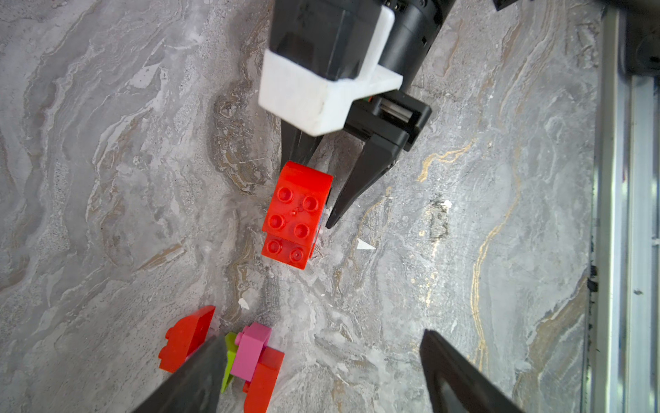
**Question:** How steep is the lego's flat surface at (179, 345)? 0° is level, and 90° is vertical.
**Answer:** 1°.

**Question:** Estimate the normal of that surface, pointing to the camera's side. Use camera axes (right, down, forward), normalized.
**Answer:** (0.00, -0.13, -0.99)

